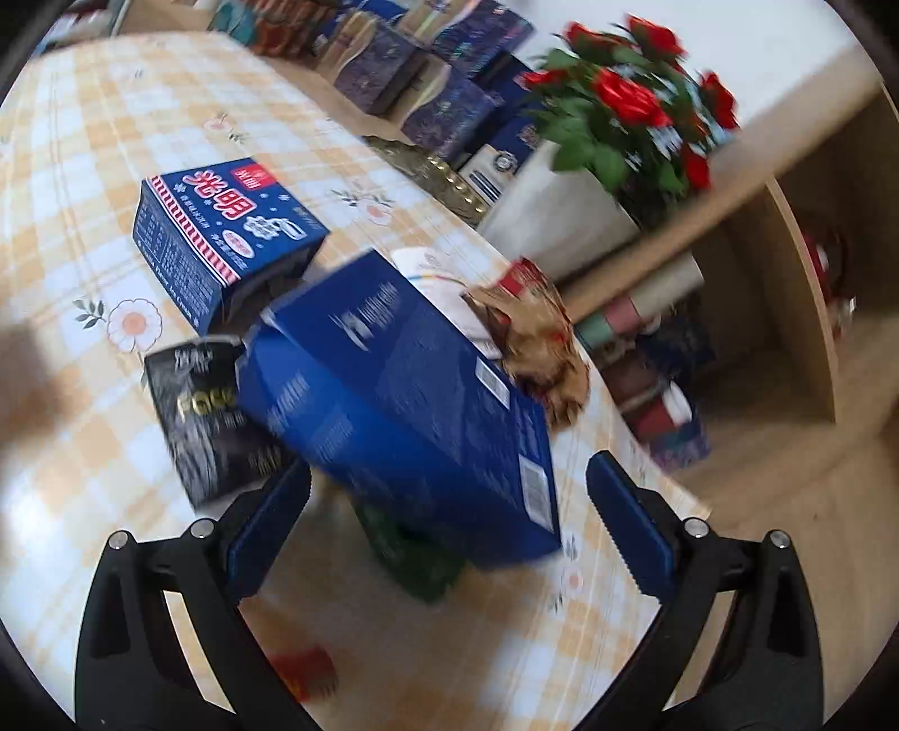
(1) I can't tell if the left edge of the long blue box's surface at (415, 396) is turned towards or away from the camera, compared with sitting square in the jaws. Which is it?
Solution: Towards the camera.
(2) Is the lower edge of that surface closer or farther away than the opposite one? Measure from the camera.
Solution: Closer.
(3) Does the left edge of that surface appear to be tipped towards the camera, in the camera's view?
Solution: Yes.
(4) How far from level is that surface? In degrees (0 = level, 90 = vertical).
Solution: 14°.
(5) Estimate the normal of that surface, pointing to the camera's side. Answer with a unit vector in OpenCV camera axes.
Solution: [0.71, -0.58, -0.40]
